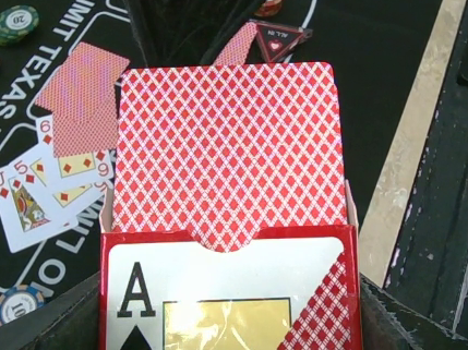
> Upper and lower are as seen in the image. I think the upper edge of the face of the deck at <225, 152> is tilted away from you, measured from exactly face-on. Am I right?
yes
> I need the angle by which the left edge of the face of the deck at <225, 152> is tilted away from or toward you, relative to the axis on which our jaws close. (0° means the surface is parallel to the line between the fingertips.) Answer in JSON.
{"direction": "away", "degrees": 1}
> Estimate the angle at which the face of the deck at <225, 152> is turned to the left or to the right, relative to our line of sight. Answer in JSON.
{"direction": "left", "degrees": 5}
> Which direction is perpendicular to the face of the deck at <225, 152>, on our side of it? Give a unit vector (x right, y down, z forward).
[-0.06, -0.40, -0.92]
